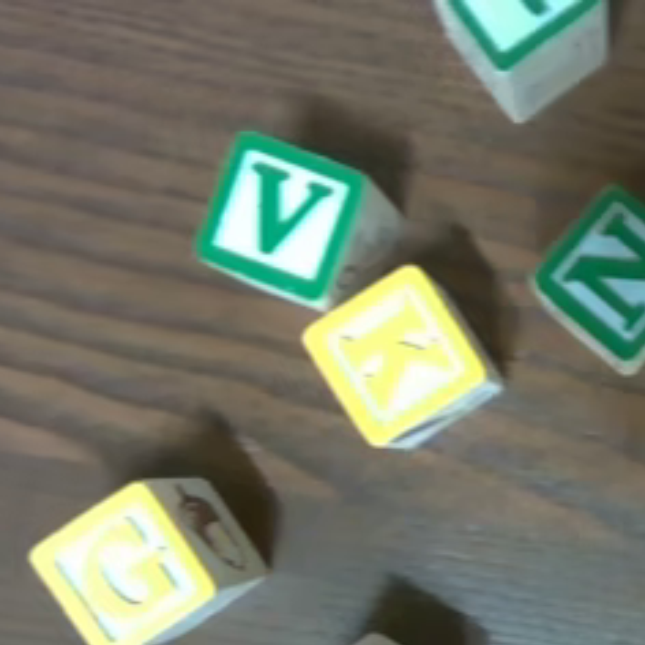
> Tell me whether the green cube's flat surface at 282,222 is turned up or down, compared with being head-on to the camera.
up
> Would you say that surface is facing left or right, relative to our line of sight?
left
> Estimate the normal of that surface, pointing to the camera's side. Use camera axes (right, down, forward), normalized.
(-0.32, -0.15, -0.94)
